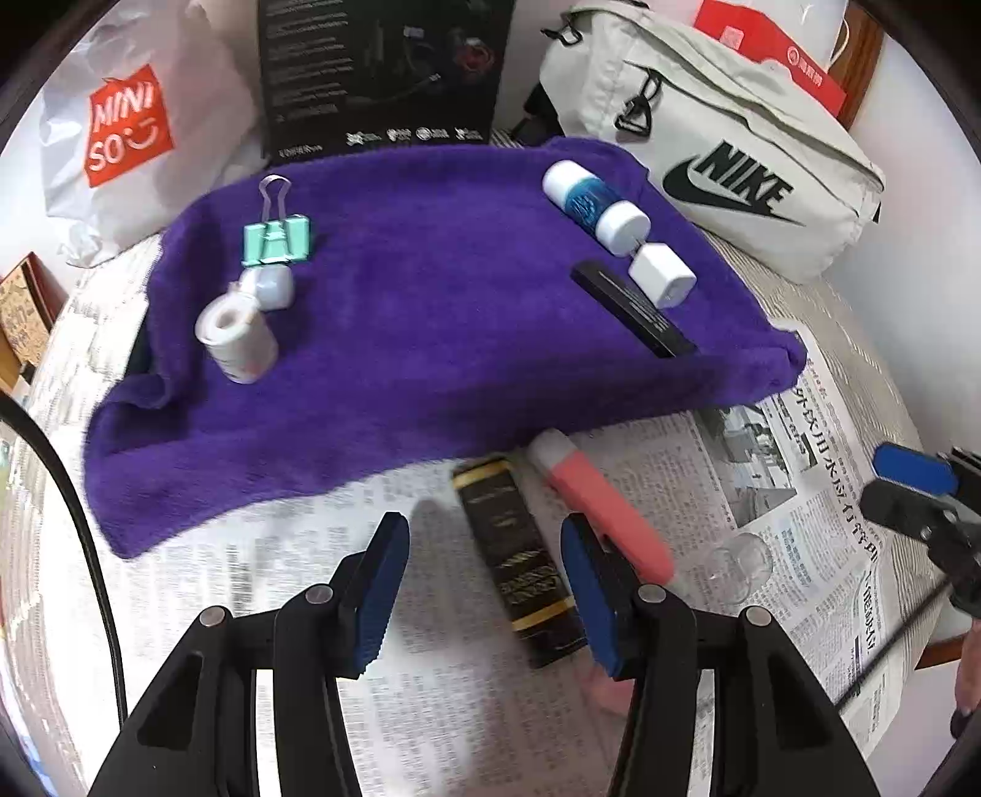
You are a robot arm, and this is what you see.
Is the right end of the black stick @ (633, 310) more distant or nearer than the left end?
nearer
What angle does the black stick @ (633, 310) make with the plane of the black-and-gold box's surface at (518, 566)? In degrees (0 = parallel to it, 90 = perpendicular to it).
1°
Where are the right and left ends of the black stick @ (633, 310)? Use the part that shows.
(687, 361) and (576, 264)
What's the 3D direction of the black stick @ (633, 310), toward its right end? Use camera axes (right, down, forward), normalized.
x=0.64, y=0.69, z=-0.33
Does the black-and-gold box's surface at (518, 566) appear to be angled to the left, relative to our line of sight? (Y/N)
N
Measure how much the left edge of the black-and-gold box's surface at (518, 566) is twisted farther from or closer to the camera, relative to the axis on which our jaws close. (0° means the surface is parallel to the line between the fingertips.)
closer to the camera by 4°
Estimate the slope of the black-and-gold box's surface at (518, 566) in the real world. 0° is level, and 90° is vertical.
3°
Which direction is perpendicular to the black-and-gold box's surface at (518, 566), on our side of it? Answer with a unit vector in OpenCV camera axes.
x=0.10, y=-0.53, z=-0.85
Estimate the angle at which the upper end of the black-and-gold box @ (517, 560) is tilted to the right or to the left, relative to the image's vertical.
to the left by 23°
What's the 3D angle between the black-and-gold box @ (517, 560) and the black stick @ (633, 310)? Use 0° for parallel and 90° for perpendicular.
18°
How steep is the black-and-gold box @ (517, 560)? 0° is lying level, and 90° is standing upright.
2°
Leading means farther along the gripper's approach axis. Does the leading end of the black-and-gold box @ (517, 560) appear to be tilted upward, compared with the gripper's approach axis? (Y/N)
Y
